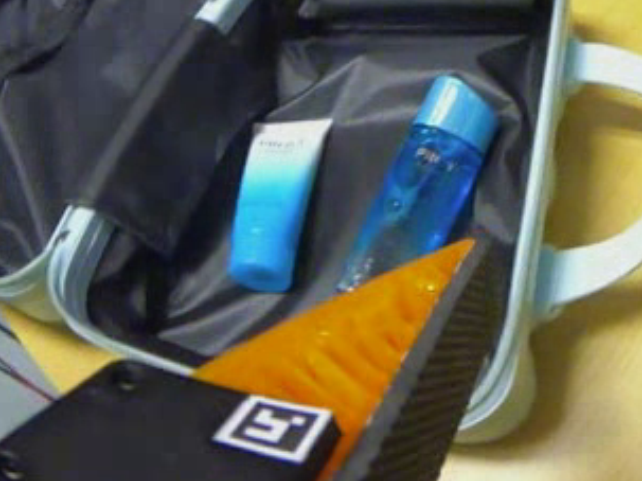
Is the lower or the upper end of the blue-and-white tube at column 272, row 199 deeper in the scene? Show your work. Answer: Ends: lower column 253, row 289; upper column 296, row 109
Axis, upper to lower (right, down, forward): x=-0.14, y=0.82, z=-0.56
Result: the upper end
